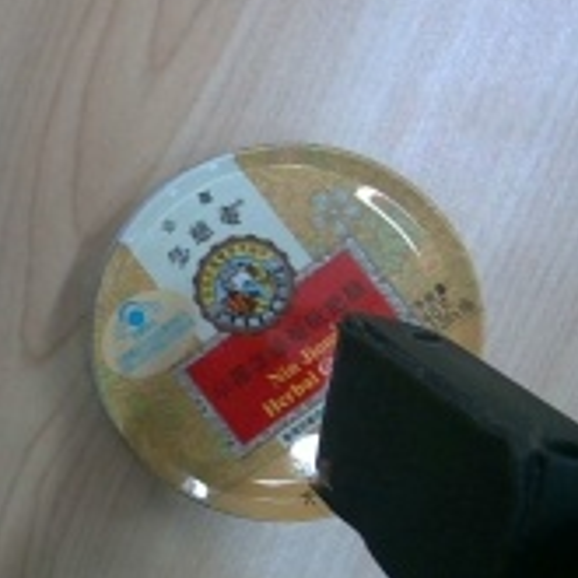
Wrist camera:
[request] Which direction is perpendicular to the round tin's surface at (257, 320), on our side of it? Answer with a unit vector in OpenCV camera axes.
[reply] x=0.21, y=0.00, z=-0.98
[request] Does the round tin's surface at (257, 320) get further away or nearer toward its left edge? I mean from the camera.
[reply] Nearer.
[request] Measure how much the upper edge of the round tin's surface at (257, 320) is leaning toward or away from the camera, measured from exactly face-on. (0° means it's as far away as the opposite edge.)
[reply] Toward the camera by 2°.
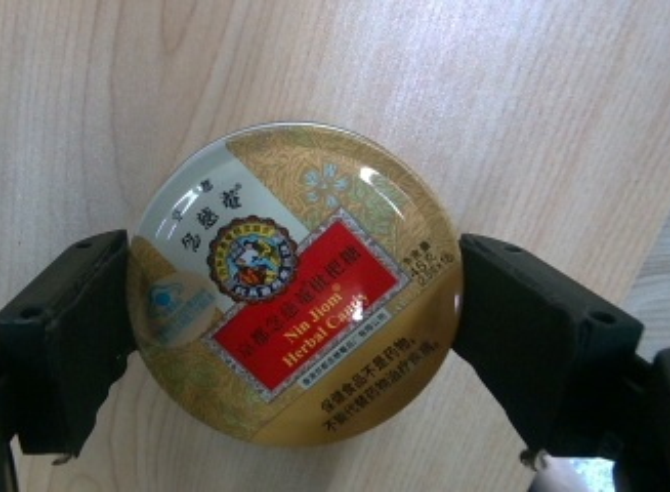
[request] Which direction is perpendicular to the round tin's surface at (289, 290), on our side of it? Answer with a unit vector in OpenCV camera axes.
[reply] x=0.15, y=0.21, z=-0.97
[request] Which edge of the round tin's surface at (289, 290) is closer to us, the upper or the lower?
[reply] The upper edge.
